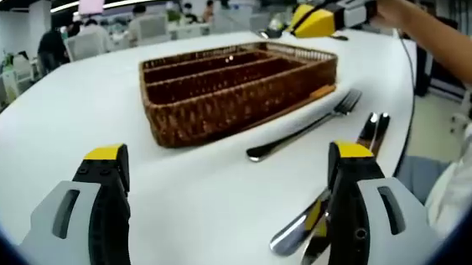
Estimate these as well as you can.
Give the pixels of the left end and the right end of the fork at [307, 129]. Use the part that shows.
[247, 157] and [362, 94]

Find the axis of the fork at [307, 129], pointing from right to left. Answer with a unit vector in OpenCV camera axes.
(-0.90, 0.29, -0.33)

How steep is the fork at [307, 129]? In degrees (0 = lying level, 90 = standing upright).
0 degrees

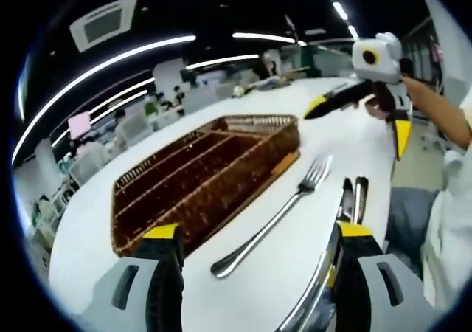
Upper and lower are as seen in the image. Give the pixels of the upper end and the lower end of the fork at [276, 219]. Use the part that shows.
[330, 155] and [213, 275]

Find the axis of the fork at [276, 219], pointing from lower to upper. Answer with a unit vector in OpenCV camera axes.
(0.75, -0.52, 0.41)

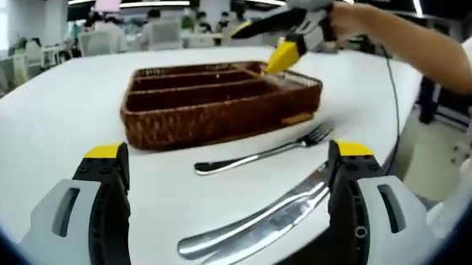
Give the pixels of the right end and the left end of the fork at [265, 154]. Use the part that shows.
[333, 128] and [194, 170]

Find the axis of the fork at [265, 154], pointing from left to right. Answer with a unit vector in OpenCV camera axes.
(0.93, -0.17, 0.33)

